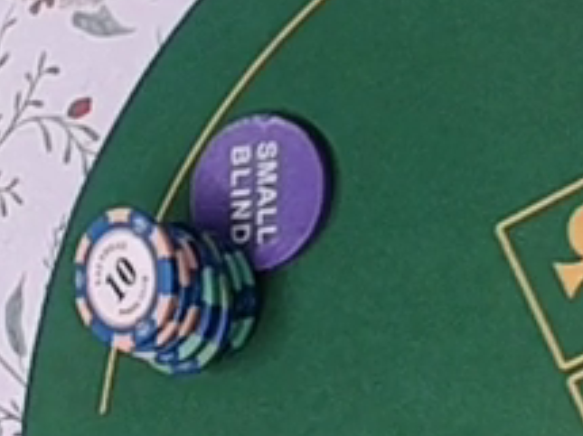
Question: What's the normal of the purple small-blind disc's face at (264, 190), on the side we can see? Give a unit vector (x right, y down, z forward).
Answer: x=-0.47, y=-0.14, z=-0.87

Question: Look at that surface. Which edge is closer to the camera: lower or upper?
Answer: Lower

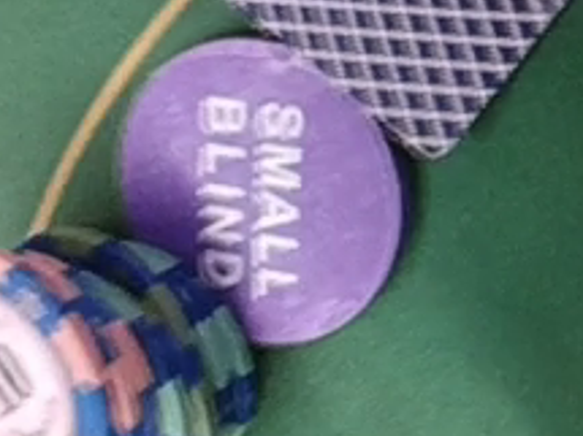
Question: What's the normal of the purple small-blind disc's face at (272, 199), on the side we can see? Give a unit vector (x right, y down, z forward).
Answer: x=-0.38, y=0.25, z=-0.89

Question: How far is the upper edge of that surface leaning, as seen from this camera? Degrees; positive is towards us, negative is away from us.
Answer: 15

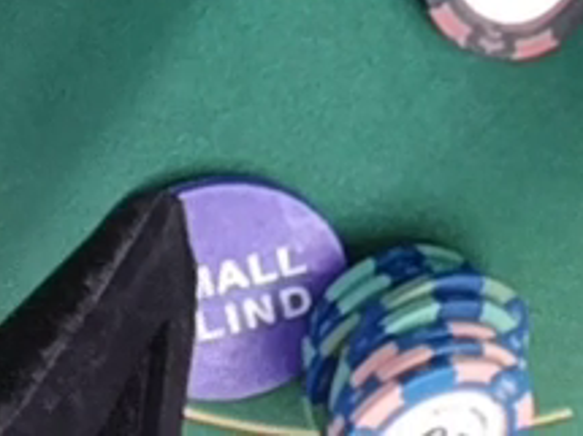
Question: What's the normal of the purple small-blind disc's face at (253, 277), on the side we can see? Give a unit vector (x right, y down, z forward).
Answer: x=0.24, y=0.37, z=-0.90

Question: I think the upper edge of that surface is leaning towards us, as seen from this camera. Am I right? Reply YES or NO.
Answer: YES

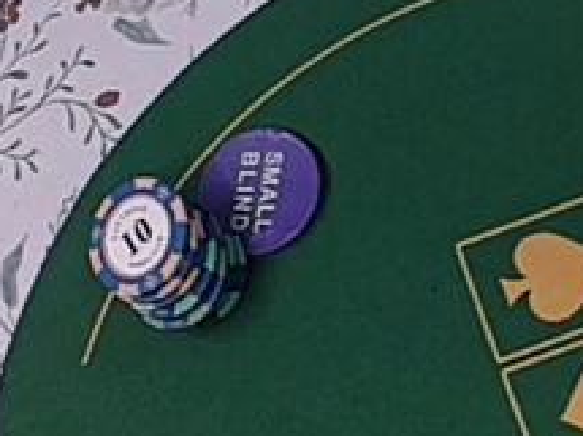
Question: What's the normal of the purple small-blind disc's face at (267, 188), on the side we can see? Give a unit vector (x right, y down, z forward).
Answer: x=-0.34, y=-0.32, z=-0.89

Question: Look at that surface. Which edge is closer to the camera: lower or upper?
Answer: Lower

